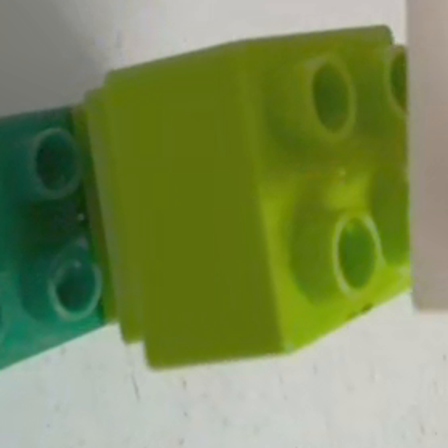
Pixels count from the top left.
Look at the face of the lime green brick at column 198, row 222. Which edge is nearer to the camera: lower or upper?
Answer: upper
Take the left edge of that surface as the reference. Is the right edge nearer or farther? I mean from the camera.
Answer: nearer
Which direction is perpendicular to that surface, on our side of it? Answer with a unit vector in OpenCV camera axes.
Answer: x=-0.63, y=0.23, z=-0.74
